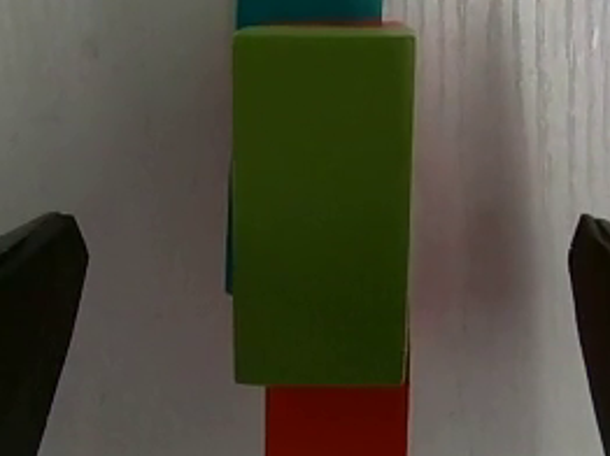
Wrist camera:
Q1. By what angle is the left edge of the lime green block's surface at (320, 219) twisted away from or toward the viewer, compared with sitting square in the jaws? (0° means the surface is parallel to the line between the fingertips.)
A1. away by 1 deg

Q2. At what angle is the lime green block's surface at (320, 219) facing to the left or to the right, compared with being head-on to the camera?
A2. left by 4 deg

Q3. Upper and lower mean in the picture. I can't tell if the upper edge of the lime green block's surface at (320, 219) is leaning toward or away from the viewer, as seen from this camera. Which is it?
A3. toward

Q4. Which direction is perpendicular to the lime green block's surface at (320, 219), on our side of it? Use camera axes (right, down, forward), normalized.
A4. (-0.08, 0.29, -0.95)

